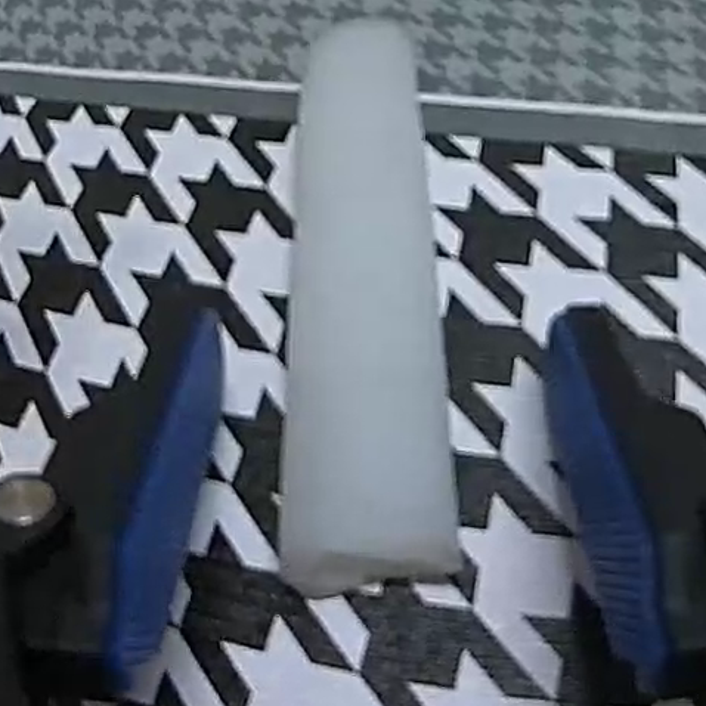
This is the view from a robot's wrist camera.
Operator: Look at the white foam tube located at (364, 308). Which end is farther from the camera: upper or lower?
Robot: The upper end.
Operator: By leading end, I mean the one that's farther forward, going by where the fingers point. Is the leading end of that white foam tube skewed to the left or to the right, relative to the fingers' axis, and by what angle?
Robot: To the left by 1 degree.
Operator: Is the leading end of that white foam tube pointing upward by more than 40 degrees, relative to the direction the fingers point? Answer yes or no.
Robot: No.
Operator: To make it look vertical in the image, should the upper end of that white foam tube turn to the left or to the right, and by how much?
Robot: Turn it to the right by 1 degree.
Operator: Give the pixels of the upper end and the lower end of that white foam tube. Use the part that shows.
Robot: (361, 19) and (369, 594)
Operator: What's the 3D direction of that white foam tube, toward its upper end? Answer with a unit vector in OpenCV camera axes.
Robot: x=0.00, y=-0.84, z=0.55
